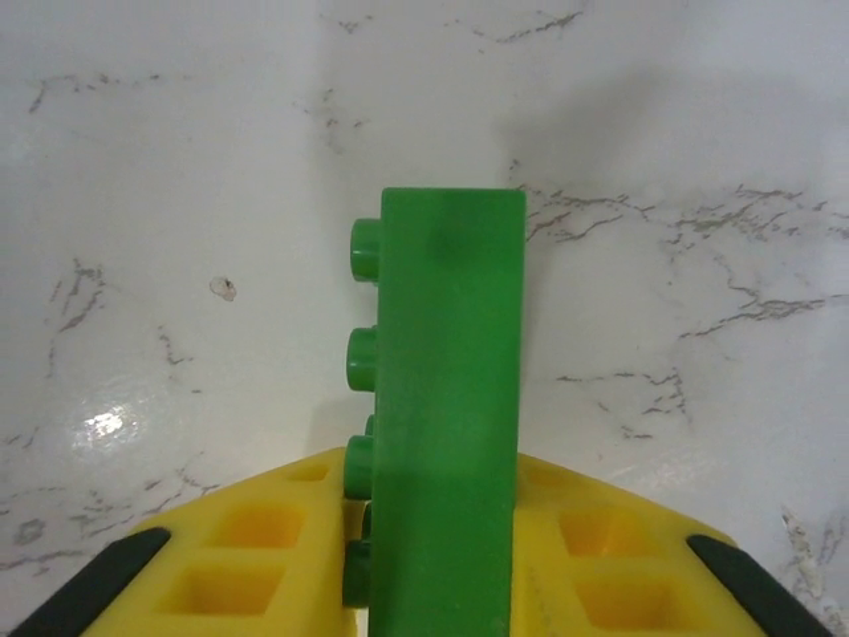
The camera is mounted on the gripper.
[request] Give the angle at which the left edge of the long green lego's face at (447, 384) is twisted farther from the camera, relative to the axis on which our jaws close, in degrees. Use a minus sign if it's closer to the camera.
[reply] 3
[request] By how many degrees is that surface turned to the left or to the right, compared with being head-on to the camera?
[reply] 1° left
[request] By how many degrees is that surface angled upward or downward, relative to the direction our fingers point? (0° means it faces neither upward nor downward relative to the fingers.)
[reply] 28° up
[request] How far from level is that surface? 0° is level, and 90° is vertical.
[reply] 10°
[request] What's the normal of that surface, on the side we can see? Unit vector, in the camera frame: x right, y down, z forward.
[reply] x=-0.06, y=0.02, z=-1.00
